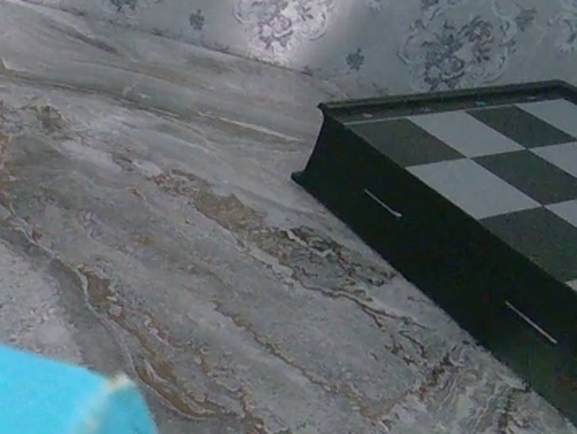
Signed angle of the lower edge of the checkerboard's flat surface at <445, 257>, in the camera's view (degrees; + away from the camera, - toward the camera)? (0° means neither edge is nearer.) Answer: 11
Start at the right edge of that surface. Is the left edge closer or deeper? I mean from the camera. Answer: Deeper
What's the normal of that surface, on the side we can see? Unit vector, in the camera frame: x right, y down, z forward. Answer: x=-0.76, y=0.13, z=-0.63
